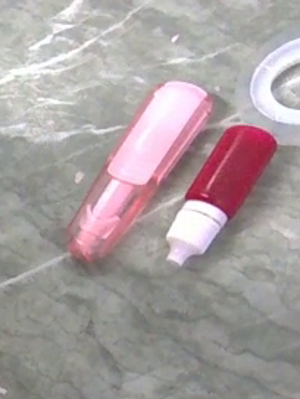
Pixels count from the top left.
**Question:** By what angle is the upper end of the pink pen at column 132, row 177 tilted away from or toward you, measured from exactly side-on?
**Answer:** 18° away from me

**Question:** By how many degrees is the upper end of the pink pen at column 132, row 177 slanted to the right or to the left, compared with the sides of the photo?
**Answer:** 33° to the right

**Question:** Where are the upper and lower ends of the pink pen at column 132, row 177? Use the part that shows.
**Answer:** column 193, row 84 and column 77, row 259

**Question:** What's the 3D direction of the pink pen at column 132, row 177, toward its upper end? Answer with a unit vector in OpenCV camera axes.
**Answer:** x=0.48, y=-0.82, z=0.29

